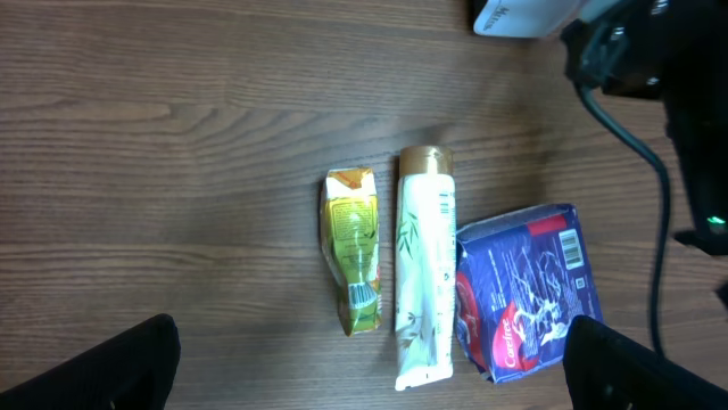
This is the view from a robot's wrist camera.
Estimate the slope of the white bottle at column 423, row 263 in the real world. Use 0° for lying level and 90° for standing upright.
0°
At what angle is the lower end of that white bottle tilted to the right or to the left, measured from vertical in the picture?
1° to the left
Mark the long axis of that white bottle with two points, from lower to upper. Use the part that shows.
column 421, row 392 and column 425, row 146
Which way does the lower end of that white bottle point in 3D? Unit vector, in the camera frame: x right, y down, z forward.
(-0.02, 1.00, -0.06)
